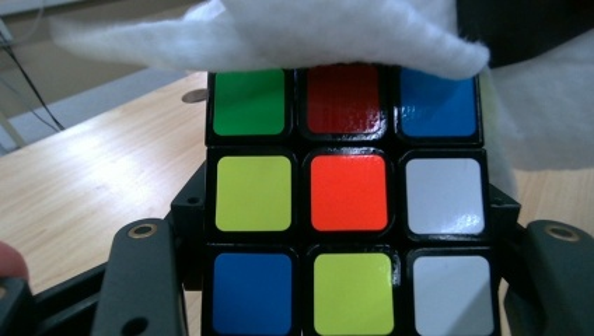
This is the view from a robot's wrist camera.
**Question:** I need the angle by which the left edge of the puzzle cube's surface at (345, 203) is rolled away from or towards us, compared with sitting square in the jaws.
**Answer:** Away by 4°.

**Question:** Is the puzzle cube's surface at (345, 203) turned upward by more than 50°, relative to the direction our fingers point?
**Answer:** No.

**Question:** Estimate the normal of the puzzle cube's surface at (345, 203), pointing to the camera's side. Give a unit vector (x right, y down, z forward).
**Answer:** x=-0.07, y=-0.14, z=-0.99

